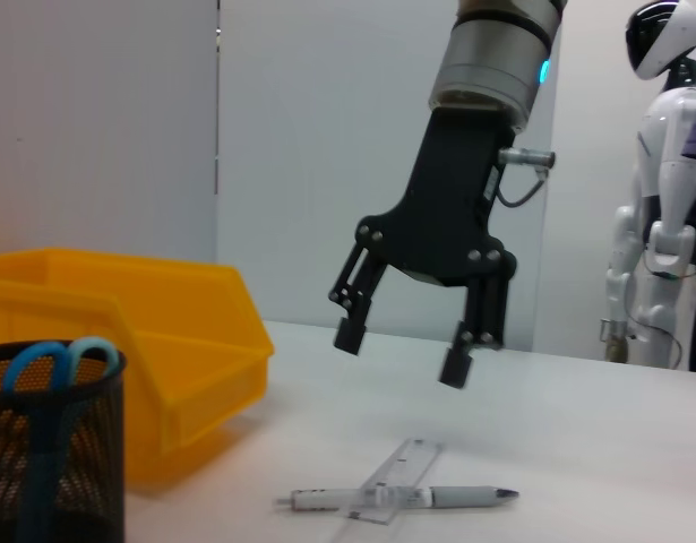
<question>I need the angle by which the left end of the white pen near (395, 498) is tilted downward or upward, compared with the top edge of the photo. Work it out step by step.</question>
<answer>Ends: left (276, 501); right (519, 496)
Result: 1° down.</answer>
